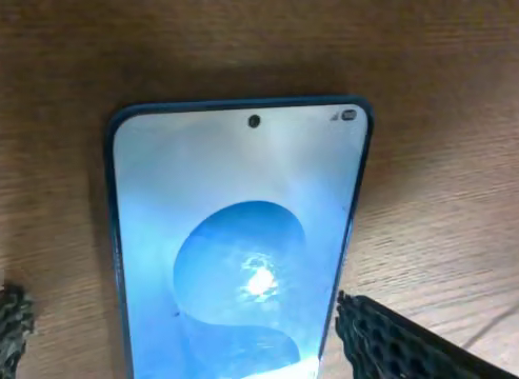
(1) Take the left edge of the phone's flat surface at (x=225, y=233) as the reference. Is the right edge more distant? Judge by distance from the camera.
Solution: yes
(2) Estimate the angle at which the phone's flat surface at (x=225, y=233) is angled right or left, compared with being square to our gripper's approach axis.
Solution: right by 14°
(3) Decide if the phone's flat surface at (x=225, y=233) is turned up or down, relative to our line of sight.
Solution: down
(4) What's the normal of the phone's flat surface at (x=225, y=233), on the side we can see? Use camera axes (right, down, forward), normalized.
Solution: [0.42, 0.39, -0.82]
